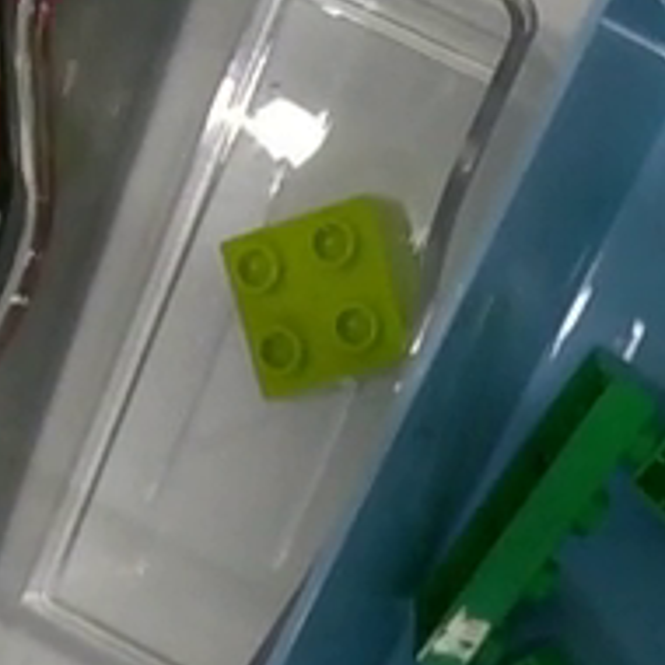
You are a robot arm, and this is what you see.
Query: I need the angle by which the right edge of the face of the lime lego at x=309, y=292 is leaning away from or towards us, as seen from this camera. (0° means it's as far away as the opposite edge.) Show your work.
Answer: Normal (right, down, forward): x=-0.38, y=-0.02, z=-0.92
Result: 23° towards
